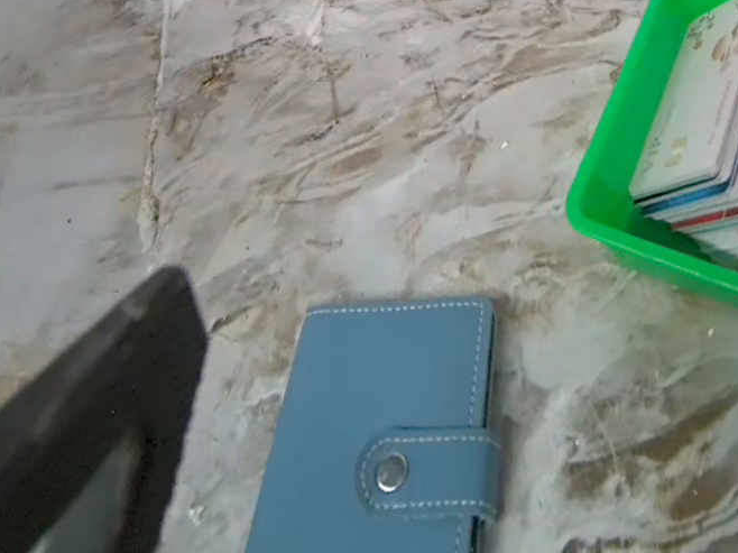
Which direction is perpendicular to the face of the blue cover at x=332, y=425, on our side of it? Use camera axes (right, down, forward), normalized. (-0.39, -0.53, -0.75)
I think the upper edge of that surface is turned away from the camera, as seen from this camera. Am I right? yes
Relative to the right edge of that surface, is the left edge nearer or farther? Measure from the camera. farther
